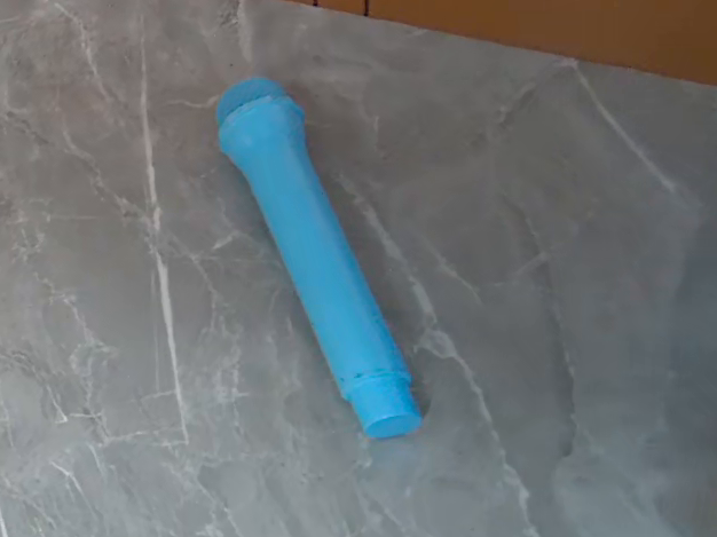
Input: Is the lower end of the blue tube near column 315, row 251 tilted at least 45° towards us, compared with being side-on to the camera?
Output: No.
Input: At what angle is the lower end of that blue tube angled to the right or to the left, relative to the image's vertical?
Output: To the right by 24°.
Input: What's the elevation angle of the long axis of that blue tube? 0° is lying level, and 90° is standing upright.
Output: 4°.
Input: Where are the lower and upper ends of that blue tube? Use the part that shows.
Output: column 397, row 436 and column 239, row 83
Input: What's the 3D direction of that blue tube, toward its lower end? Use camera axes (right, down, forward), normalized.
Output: [0.33, 0.81, -0.49]
